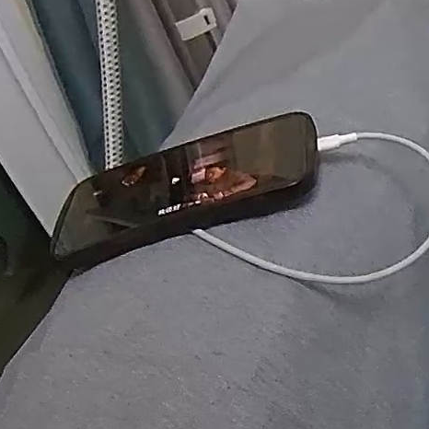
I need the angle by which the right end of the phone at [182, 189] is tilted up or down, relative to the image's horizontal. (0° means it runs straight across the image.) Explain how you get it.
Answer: Ends: right [320, 148]; left [48, 239]
Result: Up by 18°
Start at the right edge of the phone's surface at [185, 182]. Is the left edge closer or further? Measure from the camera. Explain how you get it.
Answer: Normal (right, down, forward): [-0.35, -0.74, -0.57]
Result: Further
